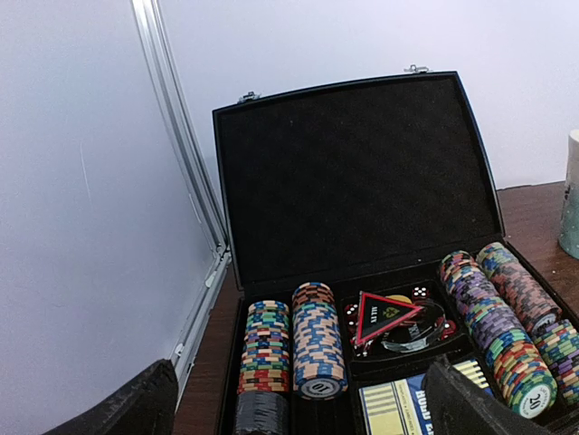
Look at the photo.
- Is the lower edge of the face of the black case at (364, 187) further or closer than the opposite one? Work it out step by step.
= Normal (right, down, forward): [-0.08, -0.09, -0.99]
Result: Closer.
